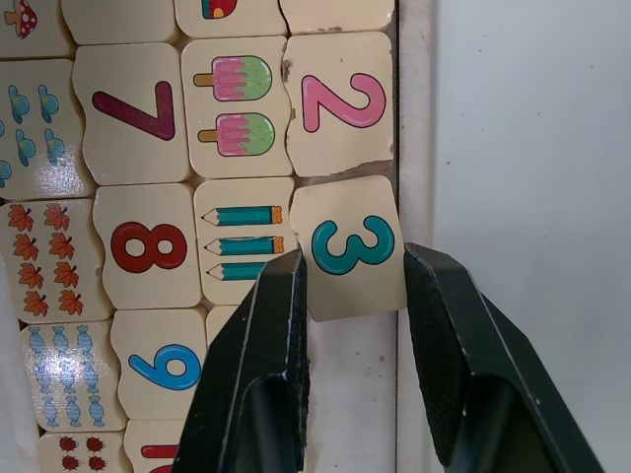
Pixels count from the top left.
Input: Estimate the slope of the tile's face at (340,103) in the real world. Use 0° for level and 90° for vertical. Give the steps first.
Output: Normal (right, down, forward): (-0.01, 0.16, -0.99)
Up: (0.04, 0.20, -0.98)
Result: 4°.
